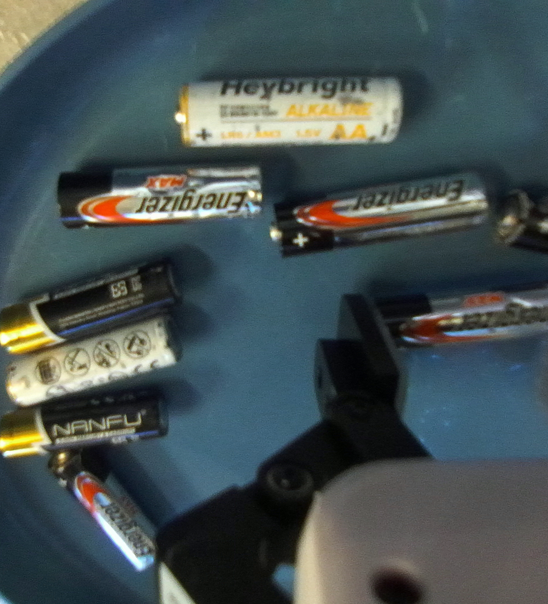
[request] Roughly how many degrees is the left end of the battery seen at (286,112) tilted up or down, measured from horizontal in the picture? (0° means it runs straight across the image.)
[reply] 1° down.
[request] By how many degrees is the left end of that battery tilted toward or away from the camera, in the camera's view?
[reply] 6° toward.
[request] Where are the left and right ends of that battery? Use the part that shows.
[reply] (175,115) and (402,109)
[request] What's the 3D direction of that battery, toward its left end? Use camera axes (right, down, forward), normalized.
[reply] [-1.00, 0.02, -0.08]
